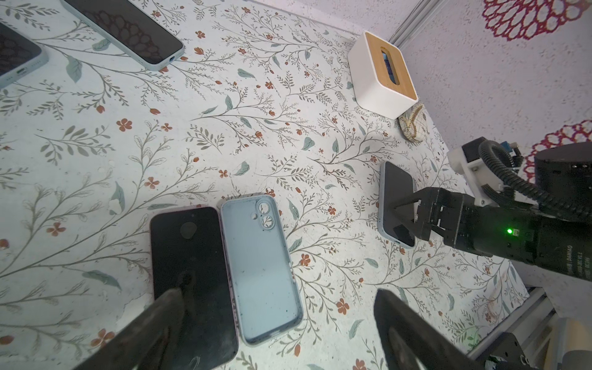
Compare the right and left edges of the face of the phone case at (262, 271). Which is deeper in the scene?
the right edge
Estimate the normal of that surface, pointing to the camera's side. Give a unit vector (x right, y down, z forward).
(0.41, -0.39, -0.82)
